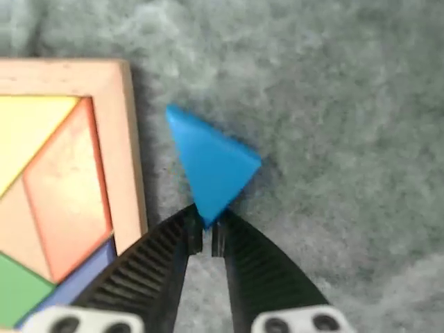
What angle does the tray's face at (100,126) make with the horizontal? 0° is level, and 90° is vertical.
0 degrees
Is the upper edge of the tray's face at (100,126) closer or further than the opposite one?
Closer
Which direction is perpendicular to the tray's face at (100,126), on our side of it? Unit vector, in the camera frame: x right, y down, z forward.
[-0.04, 0.40, -0.92]
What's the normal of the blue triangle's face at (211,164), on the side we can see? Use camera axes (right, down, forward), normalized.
[-0.08, 0.40, -0.91]
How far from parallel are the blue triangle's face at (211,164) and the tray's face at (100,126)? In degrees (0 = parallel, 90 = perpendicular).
2 degrees
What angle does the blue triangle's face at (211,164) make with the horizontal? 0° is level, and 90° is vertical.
2 degrees
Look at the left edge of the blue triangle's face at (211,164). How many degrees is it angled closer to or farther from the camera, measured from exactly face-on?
7 degrees farther from the camera
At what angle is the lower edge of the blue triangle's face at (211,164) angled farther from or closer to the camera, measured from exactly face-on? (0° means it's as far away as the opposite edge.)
23 degrees farther from the camera
